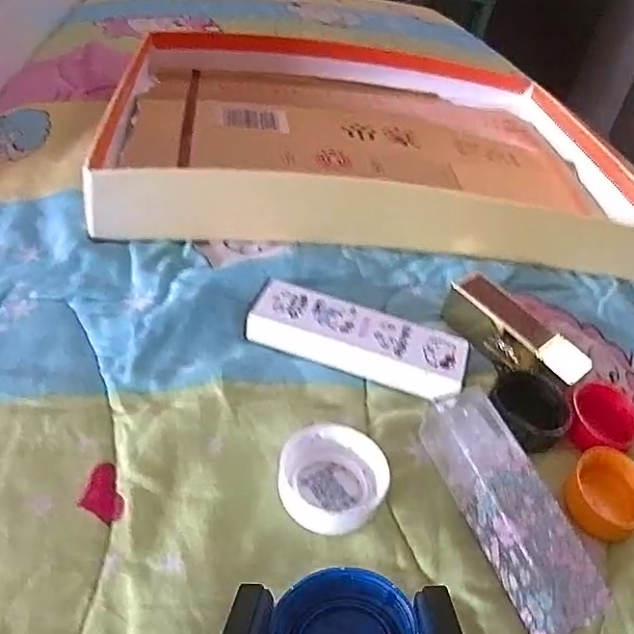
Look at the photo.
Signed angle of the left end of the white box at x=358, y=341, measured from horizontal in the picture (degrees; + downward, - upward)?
-20

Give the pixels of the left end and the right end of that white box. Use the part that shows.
x=252, y=304 and x=464, y=380

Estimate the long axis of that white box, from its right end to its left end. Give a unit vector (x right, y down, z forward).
[-0.93, -0.33, 0.16]

